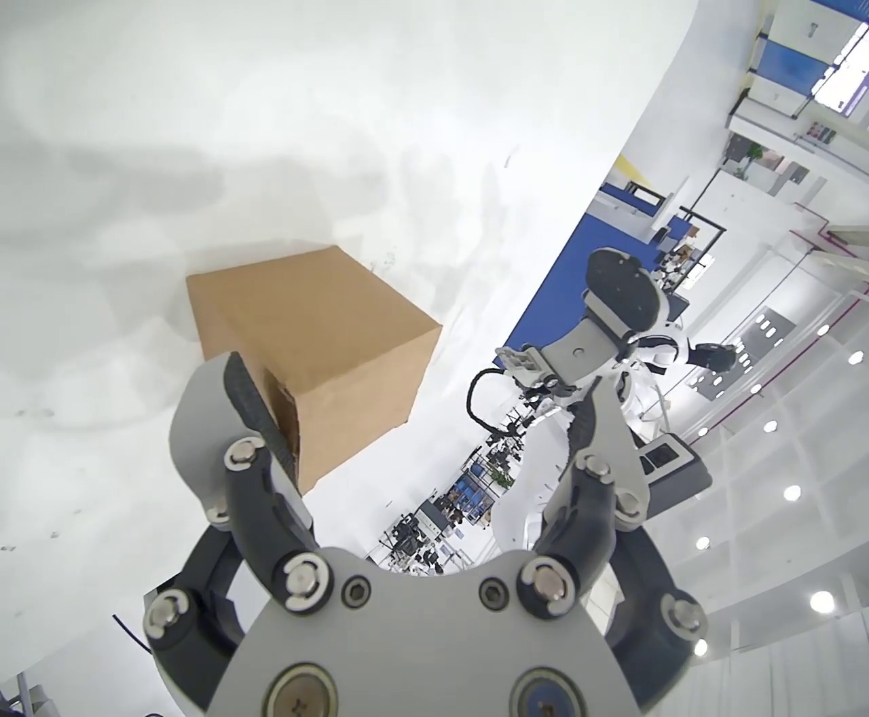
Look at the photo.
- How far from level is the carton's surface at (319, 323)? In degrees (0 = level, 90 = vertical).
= 90 deg
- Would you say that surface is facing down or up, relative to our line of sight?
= up
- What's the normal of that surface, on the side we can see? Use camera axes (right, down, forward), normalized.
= x=0.26, y=-0.70, z=-0.66
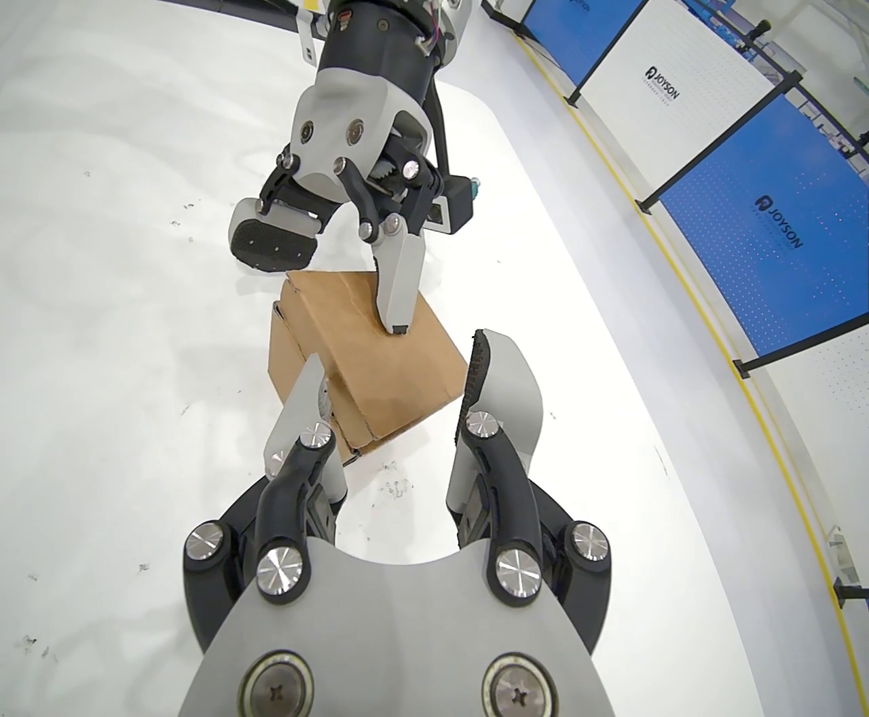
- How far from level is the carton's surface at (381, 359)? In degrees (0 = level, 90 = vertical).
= 10 deg
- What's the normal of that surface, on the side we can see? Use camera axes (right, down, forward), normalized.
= x=0.55, y=-0.46, z=-0.70
